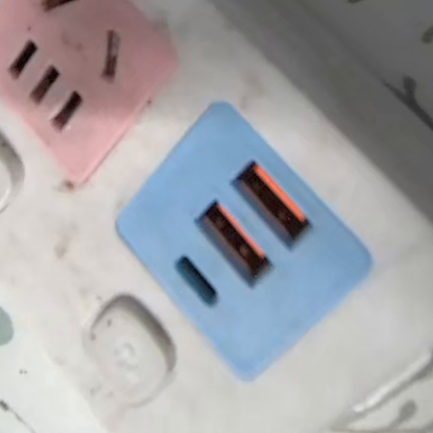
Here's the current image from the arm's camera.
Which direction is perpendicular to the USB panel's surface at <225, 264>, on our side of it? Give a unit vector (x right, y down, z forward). (-0.36, 0.43, -0.83)
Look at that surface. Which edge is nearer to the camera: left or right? the right edge
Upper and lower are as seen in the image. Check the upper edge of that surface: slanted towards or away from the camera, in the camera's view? towards the camera
